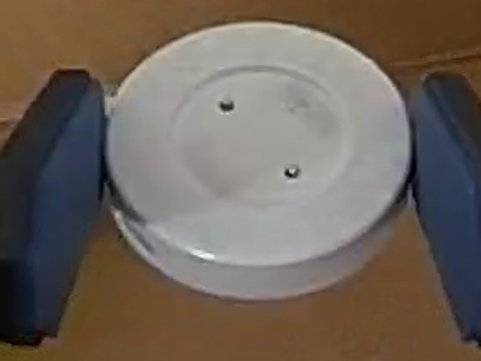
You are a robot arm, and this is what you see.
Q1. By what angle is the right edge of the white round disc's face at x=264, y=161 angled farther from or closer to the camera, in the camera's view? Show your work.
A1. Normal (right, down, forward): [-0.03, -0.54, -0.84]
Result: 1° closer to the camera

